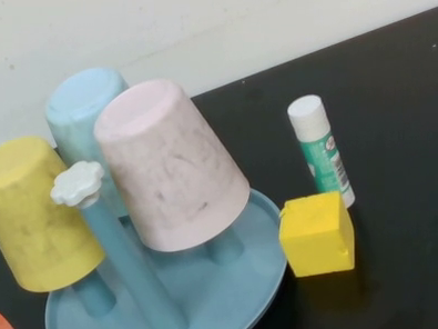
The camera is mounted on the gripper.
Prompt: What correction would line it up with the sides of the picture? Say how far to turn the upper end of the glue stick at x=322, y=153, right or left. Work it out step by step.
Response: Ends: upper x=299, y=98; lower x=345, y=208
Result: turn it 23° right

